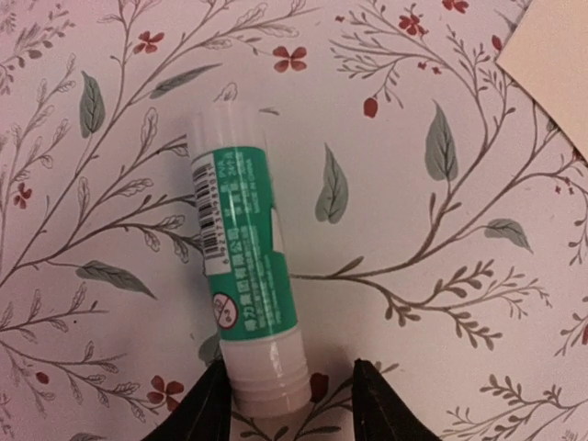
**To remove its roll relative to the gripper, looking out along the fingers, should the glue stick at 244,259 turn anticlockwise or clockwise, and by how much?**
Turn it clockwise by 11 degrees.

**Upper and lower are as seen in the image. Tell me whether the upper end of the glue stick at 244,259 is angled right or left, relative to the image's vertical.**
Left.

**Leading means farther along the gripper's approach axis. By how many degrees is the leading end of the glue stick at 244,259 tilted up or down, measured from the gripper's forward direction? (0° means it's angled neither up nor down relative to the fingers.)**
Up by 60 degrees.

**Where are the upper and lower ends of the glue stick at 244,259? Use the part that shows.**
221,102 and 277,415

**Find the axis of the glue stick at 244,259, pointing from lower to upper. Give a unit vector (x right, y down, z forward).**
[-0.18, -0.98, 0.06]

